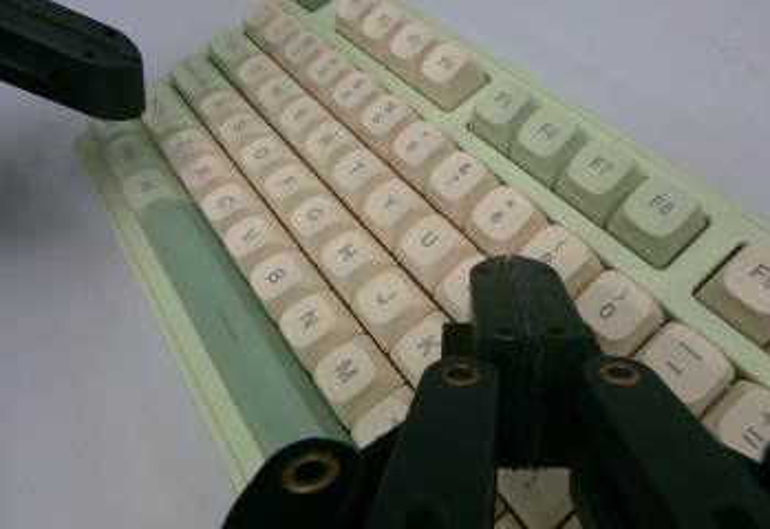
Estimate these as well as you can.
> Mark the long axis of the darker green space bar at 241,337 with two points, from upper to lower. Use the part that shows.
167,202 and 313,465
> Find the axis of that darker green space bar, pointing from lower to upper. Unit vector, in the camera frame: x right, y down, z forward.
[-0.53, -0.62, 0.58]
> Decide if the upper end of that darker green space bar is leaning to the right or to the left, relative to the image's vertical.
To the left.
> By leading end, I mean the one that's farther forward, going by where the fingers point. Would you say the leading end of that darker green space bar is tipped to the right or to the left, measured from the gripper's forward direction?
To the left.
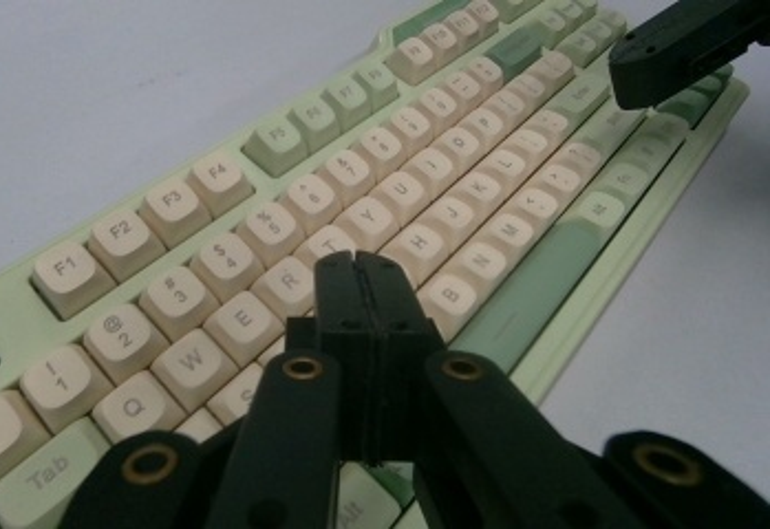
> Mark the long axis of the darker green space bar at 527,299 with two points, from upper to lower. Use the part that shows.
585,228 and 473,365
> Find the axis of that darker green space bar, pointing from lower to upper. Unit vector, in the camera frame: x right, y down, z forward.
[0.61, -0.55, 0.57]
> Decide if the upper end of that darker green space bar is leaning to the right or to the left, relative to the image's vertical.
To the right.
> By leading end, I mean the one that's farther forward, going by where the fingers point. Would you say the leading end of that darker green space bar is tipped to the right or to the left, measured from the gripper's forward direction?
To the right.
